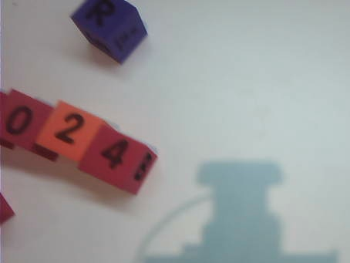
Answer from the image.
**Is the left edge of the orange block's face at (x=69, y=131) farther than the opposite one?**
Yes

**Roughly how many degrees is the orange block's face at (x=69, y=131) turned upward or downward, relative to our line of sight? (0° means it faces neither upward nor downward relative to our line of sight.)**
18 degrees up

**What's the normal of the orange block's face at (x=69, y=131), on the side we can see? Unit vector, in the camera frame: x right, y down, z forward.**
x=-0.17, y=-0.29, z=-0.94

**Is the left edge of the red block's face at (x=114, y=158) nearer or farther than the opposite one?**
Farther

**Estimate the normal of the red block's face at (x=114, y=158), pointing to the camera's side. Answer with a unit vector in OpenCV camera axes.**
x=-0.17, y=-0.30, z=-0.94

